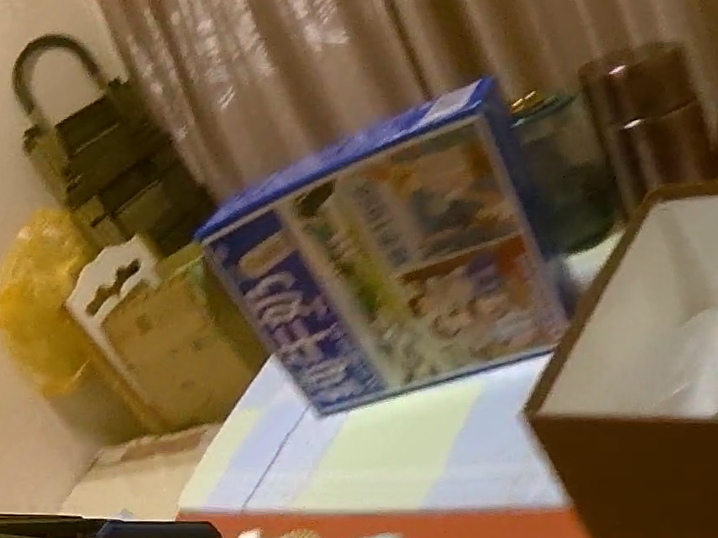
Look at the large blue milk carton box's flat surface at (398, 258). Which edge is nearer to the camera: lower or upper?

Upper.

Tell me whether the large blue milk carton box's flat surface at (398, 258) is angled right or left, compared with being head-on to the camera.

Left.

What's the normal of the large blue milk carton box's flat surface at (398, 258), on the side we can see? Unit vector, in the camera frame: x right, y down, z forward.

[-0.28, 0.50, -0.82]

